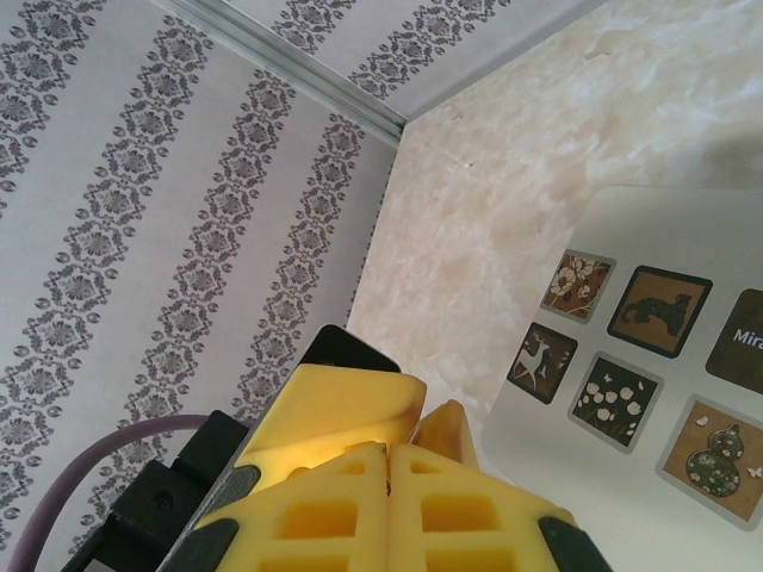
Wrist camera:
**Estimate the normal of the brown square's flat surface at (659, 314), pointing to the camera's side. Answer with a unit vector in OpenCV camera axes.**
x=-0.82, y=-0.33, z=-0.46

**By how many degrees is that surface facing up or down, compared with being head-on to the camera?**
up by 20 degrees

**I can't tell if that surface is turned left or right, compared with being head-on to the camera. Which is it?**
left

